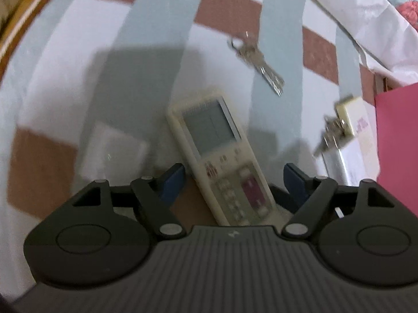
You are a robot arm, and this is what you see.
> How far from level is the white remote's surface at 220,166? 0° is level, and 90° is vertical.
10°.
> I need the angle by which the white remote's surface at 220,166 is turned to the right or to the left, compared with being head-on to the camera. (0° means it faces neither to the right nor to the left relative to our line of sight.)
Right by 14°.
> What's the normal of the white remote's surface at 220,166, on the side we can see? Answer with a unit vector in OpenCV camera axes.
(0.18, 0.09, -0.98)
